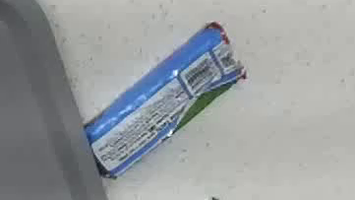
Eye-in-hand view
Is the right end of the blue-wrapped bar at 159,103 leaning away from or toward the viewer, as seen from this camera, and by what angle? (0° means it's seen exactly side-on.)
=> Away from the viewer by 12 degrees.
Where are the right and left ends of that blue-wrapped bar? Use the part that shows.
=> 234,38 and 90,163
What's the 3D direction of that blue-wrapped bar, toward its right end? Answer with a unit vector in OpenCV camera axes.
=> x=0.72, y=-0.65, z=0.23
